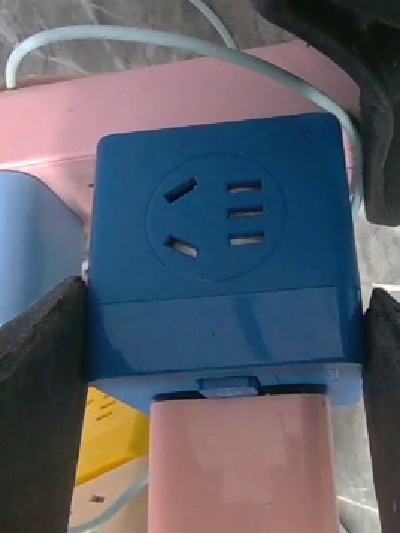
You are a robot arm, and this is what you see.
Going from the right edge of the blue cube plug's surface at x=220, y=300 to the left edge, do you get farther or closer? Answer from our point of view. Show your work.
Normal (right, down, forward): x=-0.21, y=-0.29, z=-0.93
Result: farther

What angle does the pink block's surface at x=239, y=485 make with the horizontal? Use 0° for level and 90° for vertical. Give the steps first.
Normal (right, down, forward): x=-0.14, y=-0.05, z=-0.99
Up: x=-0.14, y=0.49, z=-0.86
Result: 32 deg

